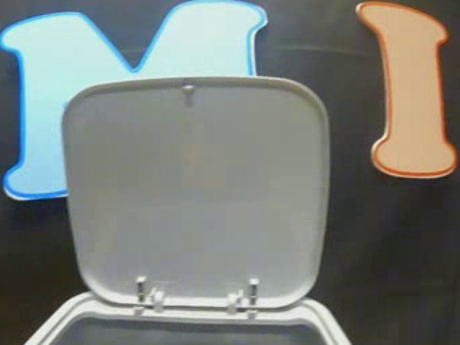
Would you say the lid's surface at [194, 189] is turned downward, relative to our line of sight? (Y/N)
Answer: Y
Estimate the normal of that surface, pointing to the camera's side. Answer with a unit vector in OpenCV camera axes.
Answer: x=0.00, y=0.15, z=-0.99
